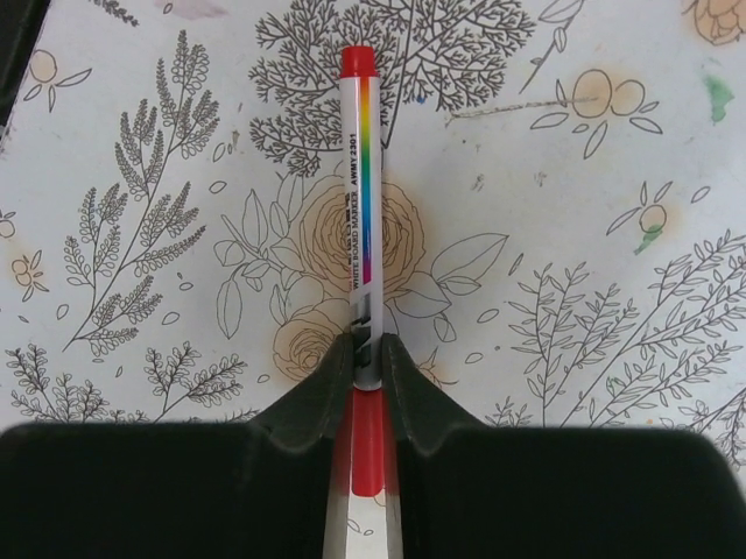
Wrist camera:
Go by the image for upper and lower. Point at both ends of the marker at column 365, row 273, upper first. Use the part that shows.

column 360, row 45 and column 370, row 495

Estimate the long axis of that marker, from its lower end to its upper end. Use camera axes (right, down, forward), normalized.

x=-0.02, y=-0.96, z=-0.27

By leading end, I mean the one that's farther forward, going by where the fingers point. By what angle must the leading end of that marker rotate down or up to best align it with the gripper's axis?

Turn it 56° down

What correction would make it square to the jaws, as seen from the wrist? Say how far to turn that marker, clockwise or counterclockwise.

Turn it 1° clockwise

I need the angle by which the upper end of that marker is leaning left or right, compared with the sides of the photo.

1° left

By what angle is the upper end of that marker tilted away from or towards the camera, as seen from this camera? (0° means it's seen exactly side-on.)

19° towards

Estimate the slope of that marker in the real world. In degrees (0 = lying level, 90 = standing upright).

1°

